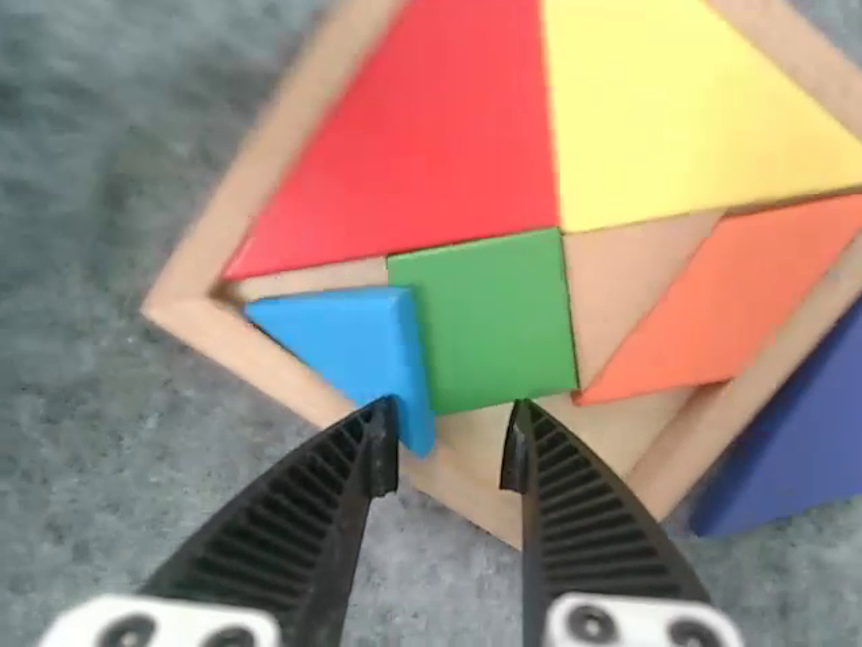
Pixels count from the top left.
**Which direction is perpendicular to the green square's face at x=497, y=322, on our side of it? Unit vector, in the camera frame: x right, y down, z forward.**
x=0.05, y=0.27, z=-0.96

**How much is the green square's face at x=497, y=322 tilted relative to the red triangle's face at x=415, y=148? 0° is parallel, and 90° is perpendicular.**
4°

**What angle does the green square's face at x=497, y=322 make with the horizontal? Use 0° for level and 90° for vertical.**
3°

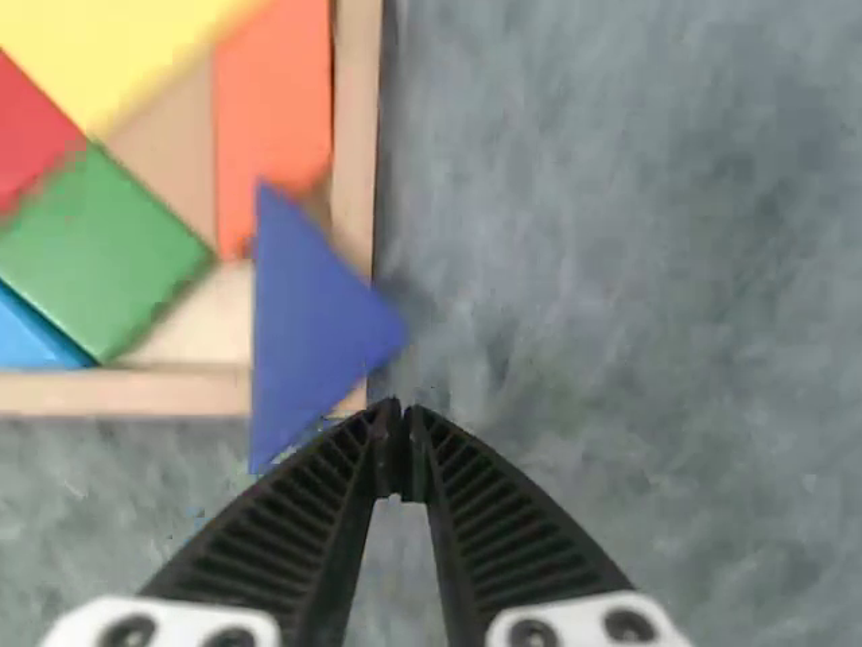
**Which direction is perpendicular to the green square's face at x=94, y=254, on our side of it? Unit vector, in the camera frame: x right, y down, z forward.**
x=0.15, y=0.08, z=-0.98

